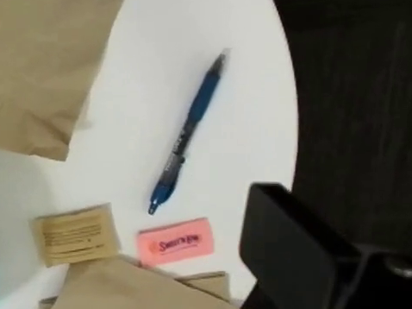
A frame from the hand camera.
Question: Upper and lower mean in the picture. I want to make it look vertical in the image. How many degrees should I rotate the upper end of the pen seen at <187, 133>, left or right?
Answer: Turn it left by 23 degrees

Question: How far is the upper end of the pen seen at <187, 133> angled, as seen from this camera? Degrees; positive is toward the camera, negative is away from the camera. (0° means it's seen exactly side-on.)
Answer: 13

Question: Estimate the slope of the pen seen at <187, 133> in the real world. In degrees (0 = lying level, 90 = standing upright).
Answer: 1 degree

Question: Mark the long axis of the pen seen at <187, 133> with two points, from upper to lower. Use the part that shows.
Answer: <224, 48> and <152, 215>

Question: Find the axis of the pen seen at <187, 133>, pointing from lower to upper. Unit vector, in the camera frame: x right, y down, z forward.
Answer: (0.38, -0.89, -0.24)

